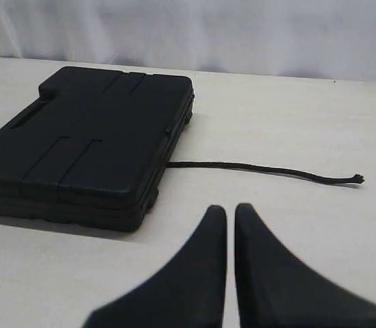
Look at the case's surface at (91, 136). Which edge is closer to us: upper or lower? Lower.
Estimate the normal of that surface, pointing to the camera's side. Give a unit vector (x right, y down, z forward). x=-0.03, y=-0.78, z=-0.63
